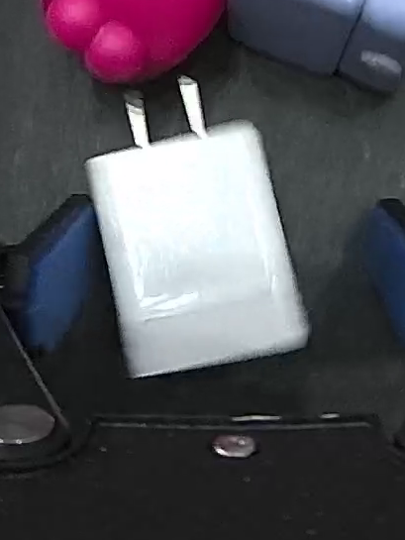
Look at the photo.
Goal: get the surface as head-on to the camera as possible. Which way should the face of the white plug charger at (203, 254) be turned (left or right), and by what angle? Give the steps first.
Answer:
Normal (right, down, forward): (-0.01, -0.06, -1.00)
Result: Turn it right by 1 degree.
